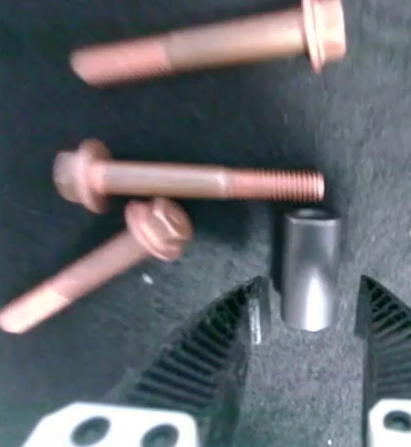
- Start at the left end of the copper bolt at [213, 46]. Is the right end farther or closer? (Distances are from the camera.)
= Closer
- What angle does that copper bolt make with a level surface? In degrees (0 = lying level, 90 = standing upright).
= 1 degree
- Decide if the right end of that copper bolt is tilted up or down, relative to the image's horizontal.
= Up
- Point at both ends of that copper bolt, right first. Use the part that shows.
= [344, 24] and [73, 71]
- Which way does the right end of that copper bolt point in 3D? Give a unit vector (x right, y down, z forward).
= x=0.94, y=-0.12, z=-0.33
